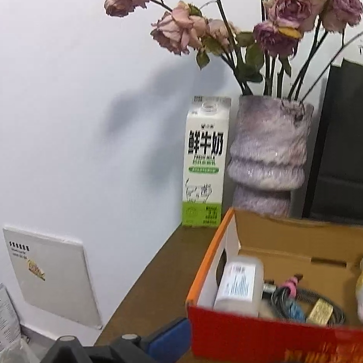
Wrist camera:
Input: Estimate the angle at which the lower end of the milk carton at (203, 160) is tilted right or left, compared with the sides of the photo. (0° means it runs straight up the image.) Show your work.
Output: Ends: lower (201, 226); upper (209, 96)
Result: left by 4 deg
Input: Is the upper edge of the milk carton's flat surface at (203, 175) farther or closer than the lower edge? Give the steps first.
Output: Normal (right, down, forward): [-0.16, 0.27, -0.95]
Result: closer
